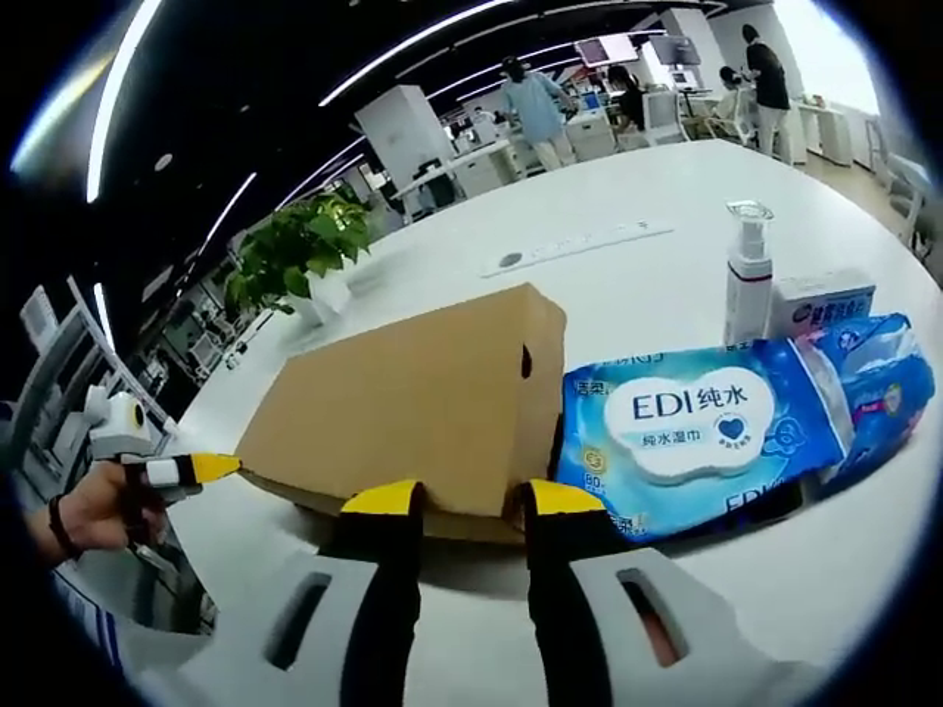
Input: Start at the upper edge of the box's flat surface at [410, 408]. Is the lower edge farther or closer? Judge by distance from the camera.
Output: Closer
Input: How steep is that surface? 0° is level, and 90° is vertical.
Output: 6 degrees
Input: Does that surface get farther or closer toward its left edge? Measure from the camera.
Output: Farther
